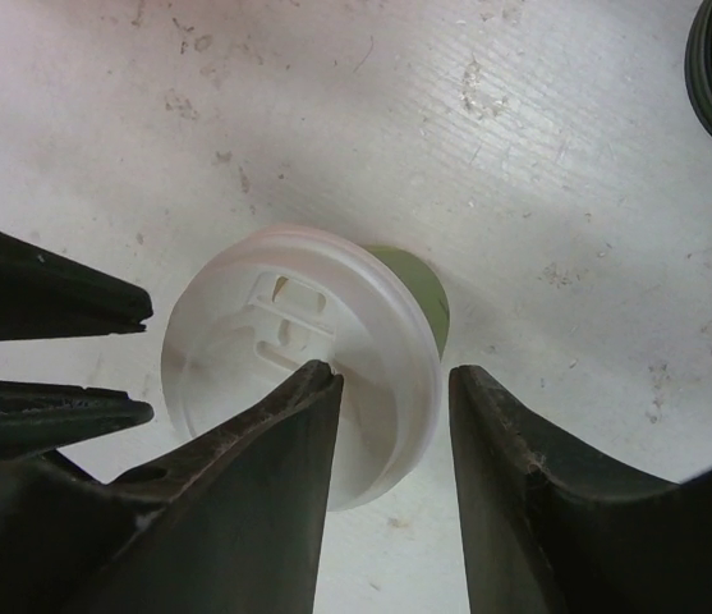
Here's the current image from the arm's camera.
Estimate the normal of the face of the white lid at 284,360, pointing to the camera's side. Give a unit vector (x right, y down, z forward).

(-0.35, 0.26, -0.90)

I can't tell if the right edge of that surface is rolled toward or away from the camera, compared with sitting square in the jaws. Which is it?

Toward

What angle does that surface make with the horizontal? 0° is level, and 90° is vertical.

5 degrees

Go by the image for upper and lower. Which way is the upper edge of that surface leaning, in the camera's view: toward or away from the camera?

Toward

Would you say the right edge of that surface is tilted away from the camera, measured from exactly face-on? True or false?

False

